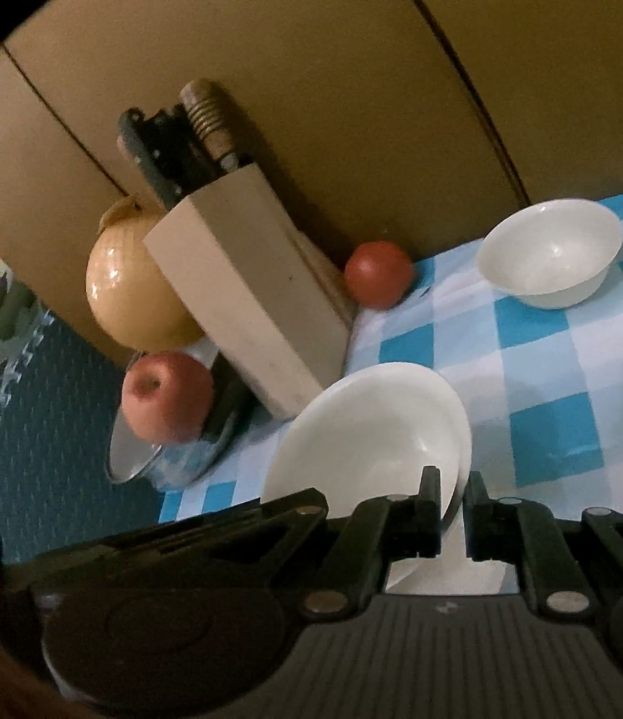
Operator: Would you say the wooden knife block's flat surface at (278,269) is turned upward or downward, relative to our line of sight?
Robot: up
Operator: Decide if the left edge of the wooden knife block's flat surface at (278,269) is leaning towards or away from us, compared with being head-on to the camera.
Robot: towards
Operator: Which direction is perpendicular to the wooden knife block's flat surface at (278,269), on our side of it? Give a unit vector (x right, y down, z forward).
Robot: (0.75, -0.29, -0.60)
